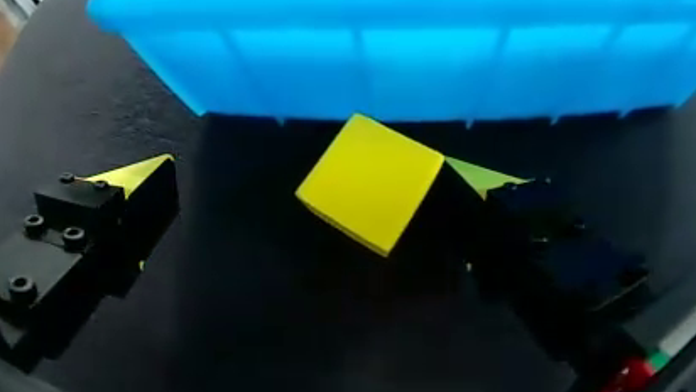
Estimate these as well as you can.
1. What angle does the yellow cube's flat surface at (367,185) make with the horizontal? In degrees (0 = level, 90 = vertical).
2 deg
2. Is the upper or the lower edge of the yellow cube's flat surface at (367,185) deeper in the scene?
Upper
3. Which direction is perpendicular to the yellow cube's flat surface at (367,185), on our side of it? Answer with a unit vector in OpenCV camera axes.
x=-0.12, y=-0.20, z=-0.97
